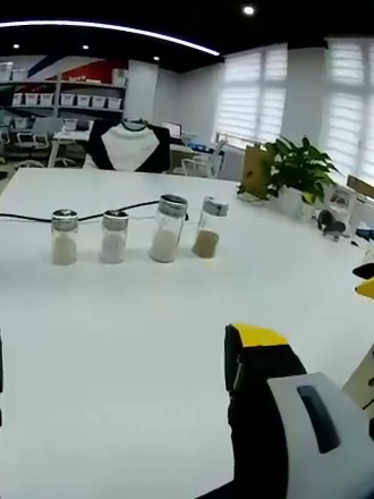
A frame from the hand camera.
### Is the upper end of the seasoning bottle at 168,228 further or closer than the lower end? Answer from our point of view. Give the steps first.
Ends: upper 175,195; lower 160,262
Axis, lower to upper (right, down, forward): [0.24, -0.86, -0.44]
Result: closer

